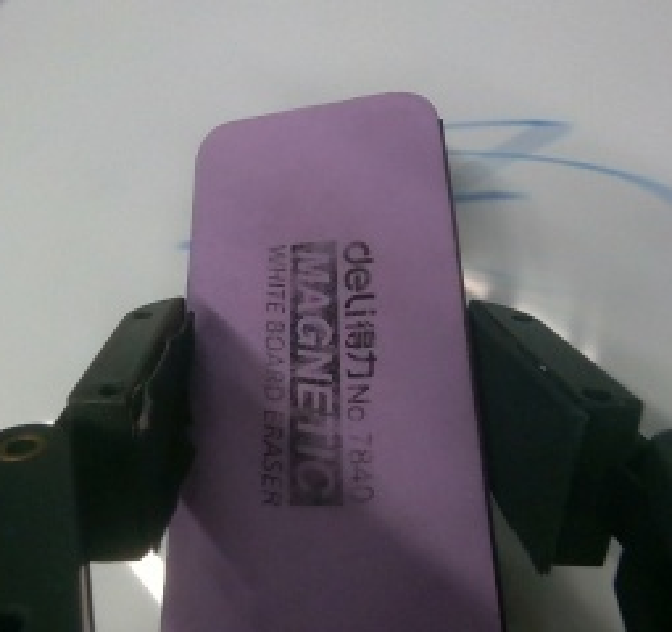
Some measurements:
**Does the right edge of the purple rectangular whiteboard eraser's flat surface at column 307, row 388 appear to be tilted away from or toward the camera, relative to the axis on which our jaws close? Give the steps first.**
Normal (right, down, forward): (-0.15, -0.32, -0.94)
Line between the fingertips: (0.99, 0.01, 0.12)
Result: Toward.

